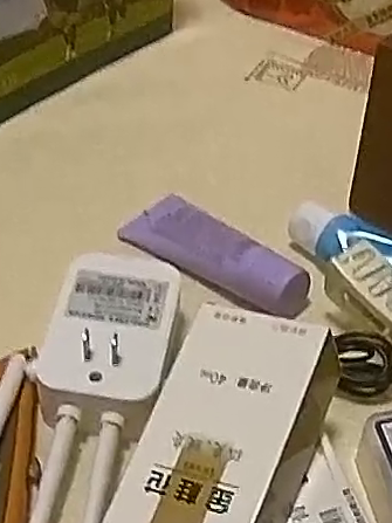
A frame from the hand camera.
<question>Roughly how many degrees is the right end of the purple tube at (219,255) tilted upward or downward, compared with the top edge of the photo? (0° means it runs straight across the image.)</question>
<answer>28° downward</answer>
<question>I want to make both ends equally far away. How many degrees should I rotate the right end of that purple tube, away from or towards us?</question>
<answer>Turn it 39° away from us</answer>
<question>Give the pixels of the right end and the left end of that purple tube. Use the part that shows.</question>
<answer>(307,304) and (130,209)</answer>
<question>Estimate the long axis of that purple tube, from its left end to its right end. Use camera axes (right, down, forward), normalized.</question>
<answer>[0.68, 0.38, -0.63]</answer>
